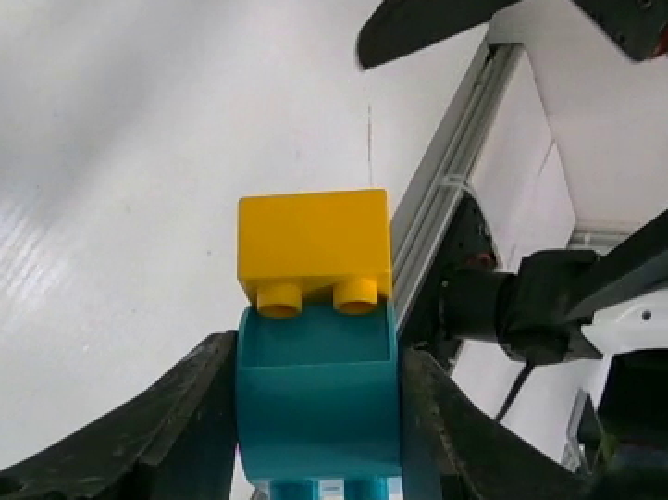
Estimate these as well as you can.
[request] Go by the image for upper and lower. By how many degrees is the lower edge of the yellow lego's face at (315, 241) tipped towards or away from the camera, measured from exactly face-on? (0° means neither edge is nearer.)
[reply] 26 degrees towards
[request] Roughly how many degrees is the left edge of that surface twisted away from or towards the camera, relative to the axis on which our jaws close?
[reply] 3 degrees away
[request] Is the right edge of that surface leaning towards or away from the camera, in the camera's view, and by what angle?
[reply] 6 degrees towards
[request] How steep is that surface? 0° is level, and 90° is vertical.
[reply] 63 degrees
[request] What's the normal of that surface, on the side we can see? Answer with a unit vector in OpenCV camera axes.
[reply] x=-0.07, y=-0.43, z=-0.90
